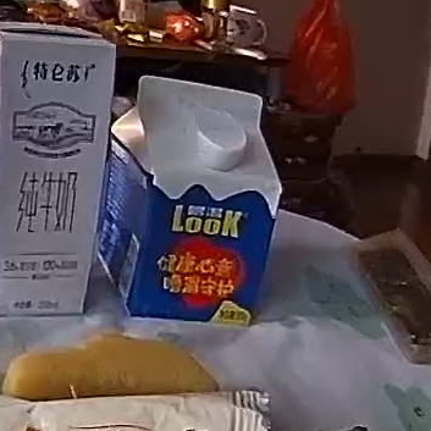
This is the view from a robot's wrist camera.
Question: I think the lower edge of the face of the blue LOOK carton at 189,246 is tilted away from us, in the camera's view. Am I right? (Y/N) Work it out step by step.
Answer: Normal (right, down, forward): x=0.43, y=0.36, z=-0.83
Result: Y

